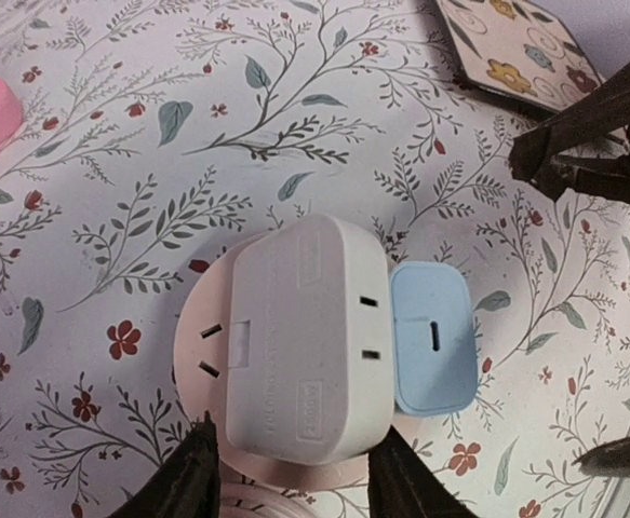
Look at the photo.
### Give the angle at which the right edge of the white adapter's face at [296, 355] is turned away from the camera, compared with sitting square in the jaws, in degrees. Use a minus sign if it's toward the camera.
-41

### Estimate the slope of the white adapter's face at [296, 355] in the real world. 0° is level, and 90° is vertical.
49°.

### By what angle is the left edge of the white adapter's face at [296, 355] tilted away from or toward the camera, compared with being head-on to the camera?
Away by 41°.

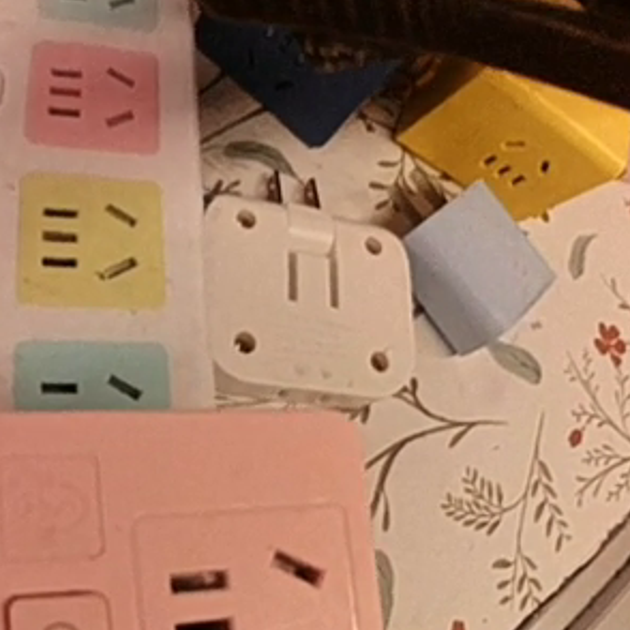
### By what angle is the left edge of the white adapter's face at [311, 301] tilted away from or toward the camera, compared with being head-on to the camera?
Toward by 29°.

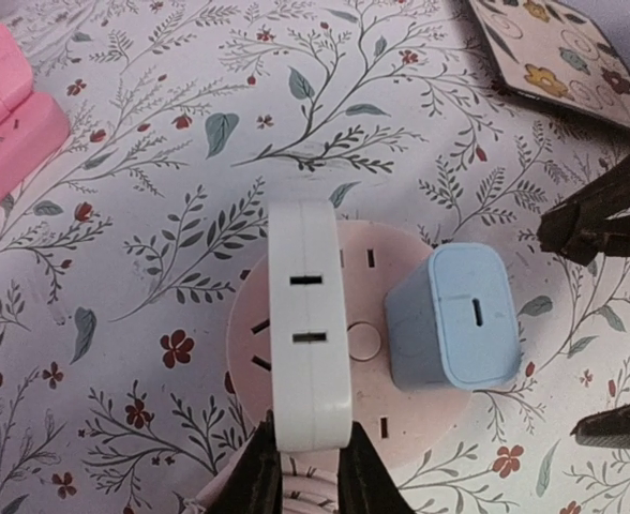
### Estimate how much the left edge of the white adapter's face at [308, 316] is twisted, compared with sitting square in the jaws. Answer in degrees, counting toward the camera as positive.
3

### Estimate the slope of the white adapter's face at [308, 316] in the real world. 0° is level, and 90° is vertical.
2°.

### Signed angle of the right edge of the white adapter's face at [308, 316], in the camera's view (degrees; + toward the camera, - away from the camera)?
-2

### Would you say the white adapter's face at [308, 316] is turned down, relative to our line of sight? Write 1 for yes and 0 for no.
0

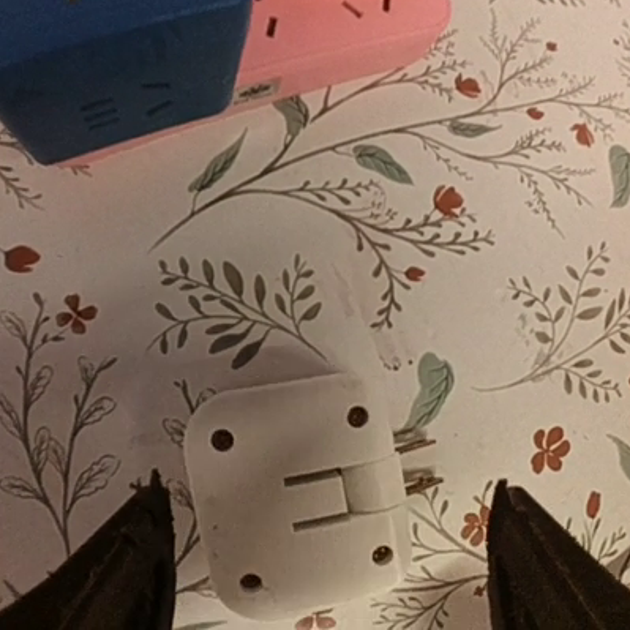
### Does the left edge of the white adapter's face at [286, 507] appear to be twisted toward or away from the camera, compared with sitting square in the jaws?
Toward.

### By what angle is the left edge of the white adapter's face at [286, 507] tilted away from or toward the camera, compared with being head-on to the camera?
Toward by 6°.

